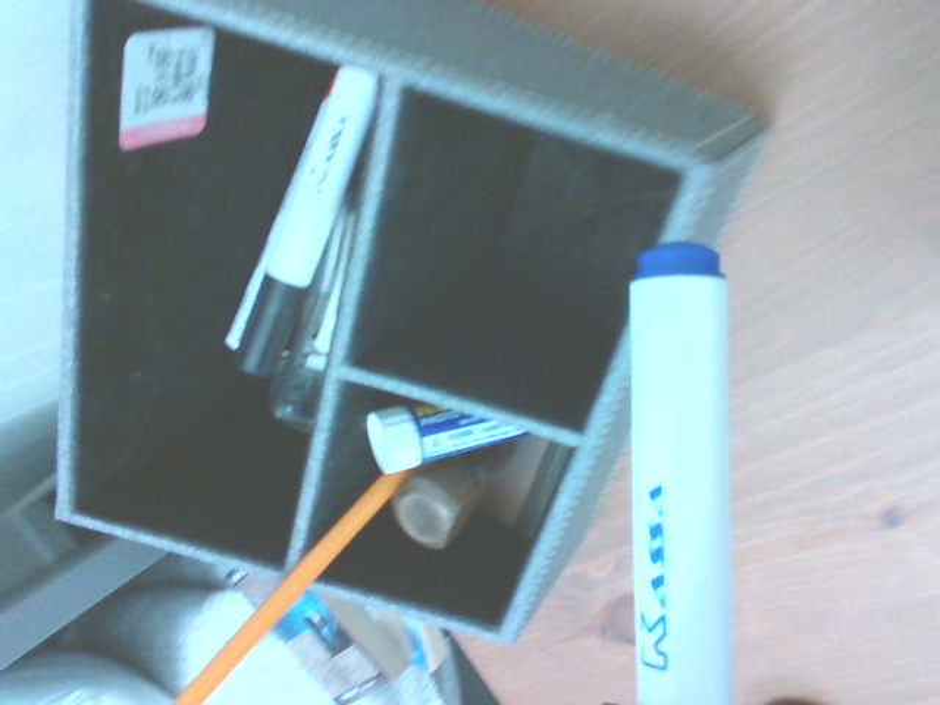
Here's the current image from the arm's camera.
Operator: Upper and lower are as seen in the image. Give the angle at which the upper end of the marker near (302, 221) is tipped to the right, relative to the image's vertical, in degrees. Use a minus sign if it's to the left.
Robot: 21
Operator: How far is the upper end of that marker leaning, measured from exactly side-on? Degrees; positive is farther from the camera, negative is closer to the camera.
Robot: -7
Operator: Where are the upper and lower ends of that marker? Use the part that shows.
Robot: (361, 68) and (244, 370)
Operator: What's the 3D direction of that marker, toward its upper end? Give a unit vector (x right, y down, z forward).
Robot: [0.40, -0.90, -0.19]
